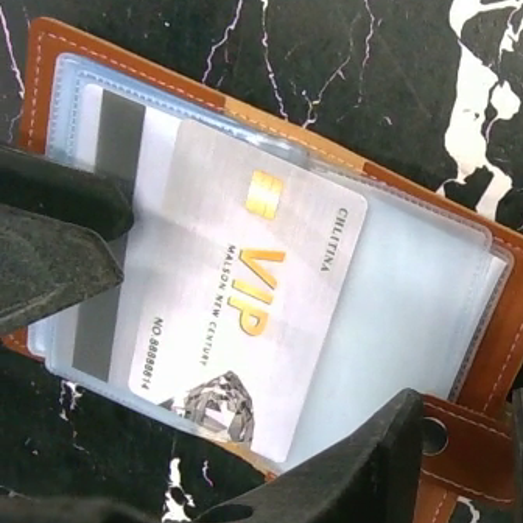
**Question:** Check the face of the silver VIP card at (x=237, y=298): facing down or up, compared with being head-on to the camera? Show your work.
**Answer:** Normal (right, down, forward): x=-0.53, y=0.19, z=-0.82
Result: down

